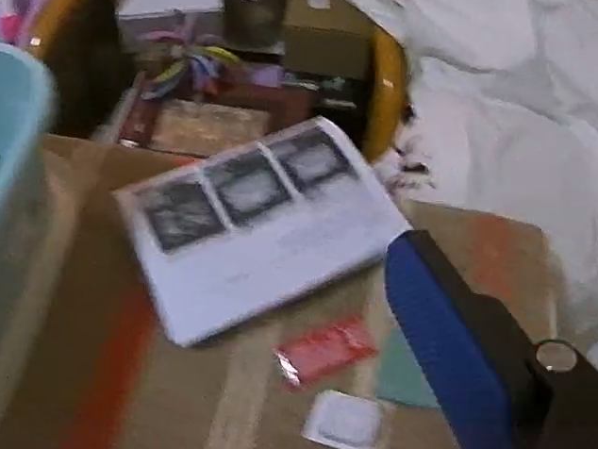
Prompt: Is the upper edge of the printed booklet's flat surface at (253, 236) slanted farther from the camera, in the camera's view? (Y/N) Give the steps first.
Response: Normal (right, down, forward): [0.12, -0.45, -0.88]
Result: Y

